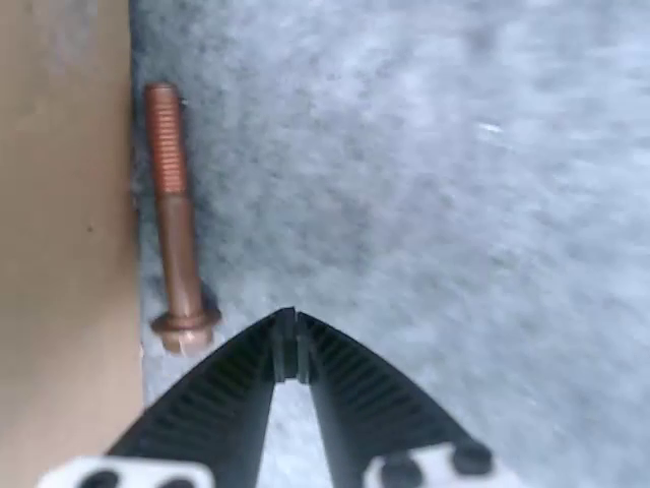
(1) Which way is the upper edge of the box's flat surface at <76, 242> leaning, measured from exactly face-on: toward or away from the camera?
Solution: Toward.
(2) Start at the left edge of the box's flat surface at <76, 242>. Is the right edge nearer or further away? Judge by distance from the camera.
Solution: Further away.
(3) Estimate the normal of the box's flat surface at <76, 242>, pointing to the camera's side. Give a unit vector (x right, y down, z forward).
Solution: x=0.98, y=0.18, z=-0.05
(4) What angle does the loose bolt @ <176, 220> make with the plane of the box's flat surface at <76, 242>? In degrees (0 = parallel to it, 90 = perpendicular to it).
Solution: 12°.
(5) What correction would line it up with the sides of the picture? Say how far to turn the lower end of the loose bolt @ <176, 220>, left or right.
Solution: Turn it left by 8°.
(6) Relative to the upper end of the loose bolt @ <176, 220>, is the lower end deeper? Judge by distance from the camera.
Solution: Yep.
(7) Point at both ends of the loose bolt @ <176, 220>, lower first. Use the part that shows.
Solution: <194, 350> and <156, 83>
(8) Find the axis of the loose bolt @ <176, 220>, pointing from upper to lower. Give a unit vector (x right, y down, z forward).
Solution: x=0.05, y=0.96, z=0.26
